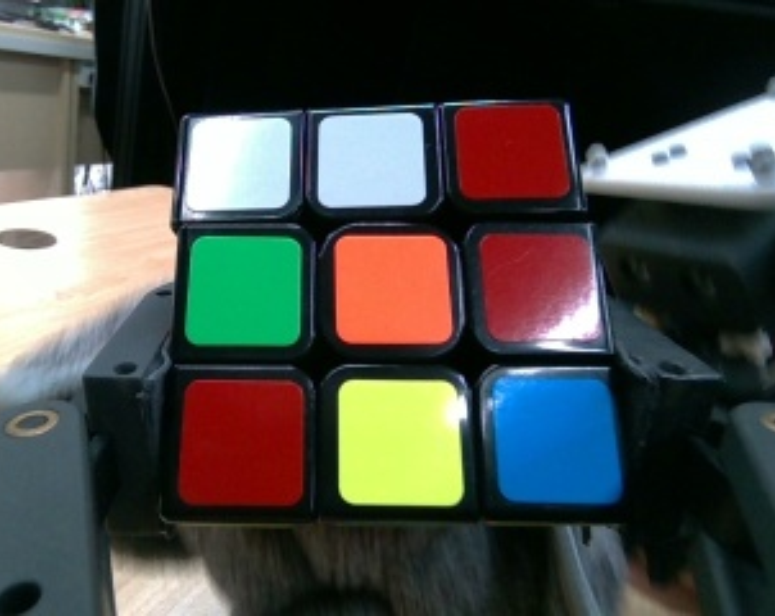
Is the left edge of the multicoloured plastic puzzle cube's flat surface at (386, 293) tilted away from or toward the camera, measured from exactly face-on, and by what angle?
4 degrees toward the camera
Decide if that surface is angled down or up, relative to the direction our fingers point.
up
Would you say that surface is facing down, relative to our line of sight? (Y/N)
N
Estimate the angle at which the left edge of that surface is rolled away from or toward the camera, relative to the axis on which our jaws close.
3 degrees away from the camera
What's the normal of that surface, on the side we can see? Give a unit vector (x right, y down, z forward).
(0.07, -0.25, -0.97)
